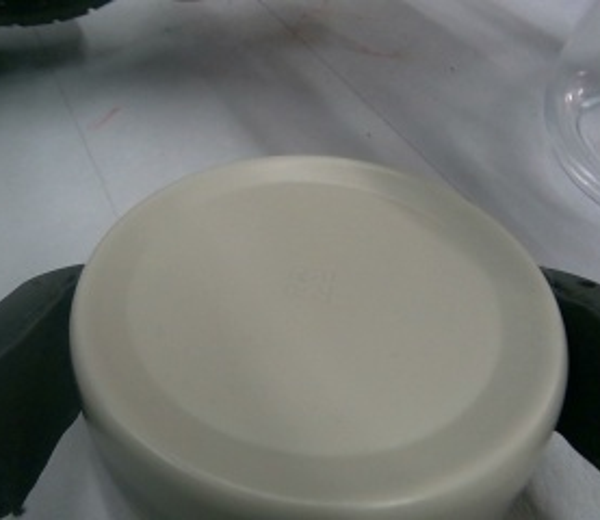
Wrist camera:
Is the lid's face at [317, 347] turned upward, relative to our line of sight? Yes.
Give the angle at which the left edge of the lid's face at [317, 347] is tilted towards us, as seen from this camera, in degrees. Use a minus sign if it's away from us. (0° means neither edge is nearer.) 6
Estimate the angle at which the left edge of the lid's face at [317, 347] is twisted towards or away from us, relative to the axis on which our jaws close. 1 deg away.
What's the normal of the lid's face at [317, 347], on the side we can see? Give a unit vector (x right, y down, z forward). x=0.06, y=-0.67, z=-0.74
